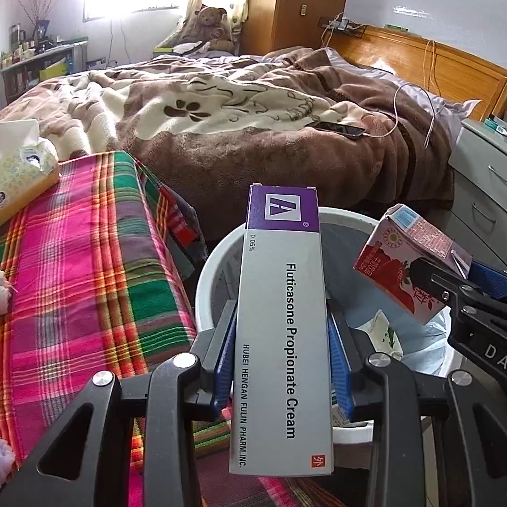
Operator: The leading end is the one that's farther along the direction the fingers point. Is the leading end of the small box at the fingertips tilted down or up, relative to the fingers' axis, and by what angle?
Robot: up by 38°
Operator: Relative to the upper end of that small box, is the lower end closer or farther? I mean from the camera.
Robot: closer
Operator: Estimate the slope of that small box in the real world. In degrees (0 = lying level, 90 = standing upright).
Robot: 11°
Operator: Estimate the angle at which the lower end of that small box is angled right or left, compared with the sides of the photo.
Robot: 0°
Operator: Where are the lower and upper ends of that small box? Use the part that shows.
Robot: (282, 476) and (280, 184)
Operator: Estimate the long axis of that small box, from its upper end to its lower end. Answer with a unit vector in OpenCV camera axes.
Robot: x=-0.05, y=0.84, z=-0.55
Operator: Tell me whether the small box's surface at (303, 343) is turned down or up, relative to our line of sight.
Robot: up
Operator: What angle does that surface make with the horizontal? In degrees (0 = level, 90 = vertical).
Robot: 11°
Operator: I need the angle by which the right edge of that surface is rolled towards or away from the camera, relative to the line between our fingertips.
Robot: away from the camera by 4°
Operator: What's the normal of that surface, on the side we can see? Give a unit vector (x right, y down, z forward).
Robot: x=0.00, y=-0.55, z=-0.84
